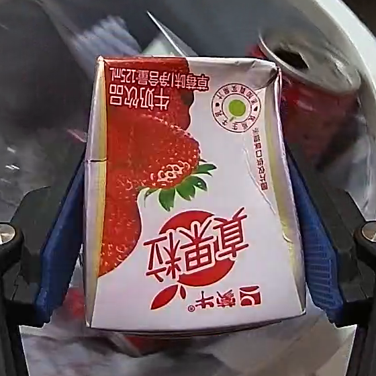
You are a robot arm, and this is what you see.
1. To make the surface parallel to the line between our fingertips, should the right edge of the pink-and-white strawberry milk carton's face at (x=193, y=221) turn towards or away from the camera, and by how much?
Turn it towards the camera by 2 degrees.
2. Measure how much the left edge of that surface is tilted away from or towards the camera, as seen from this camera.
Towards by 4 degrees.
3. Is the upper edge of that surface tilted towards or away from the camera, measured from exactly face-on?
Away.
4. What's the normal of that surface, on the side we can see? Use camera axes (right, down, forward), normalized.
[0.05, -0.27, -0.96]
